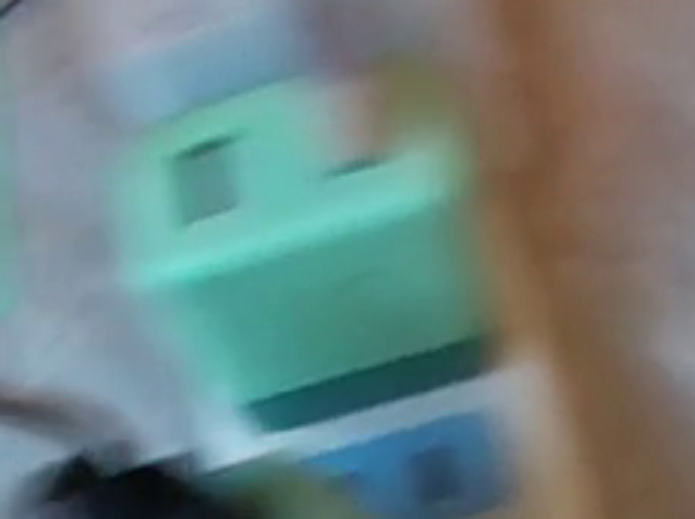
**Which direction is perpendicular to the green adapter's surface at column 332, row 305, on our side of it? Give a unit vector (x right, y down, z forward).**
(0.19, 0.81, -0.55)

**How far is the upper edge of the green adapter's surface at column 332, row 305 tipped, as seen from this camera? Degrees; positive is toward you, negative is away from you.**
58

